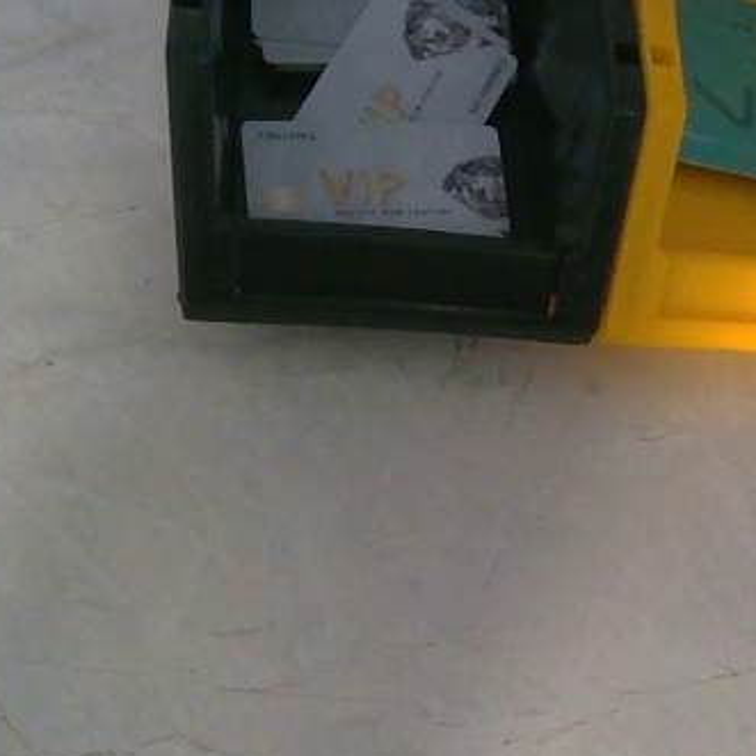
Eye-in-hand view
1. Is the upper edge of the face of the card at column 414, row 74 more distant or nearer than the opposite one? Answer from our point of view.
more distant
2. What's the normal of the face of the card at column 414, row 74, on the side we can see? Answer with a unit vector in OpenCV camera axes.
x=0.06, y=-0.37, z=-0.93
